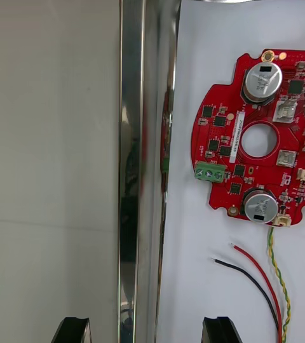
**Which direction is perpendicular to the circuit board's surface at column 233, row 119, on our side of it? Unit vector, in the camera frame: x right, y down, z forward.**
(-0.30, 0.08, -0.95)

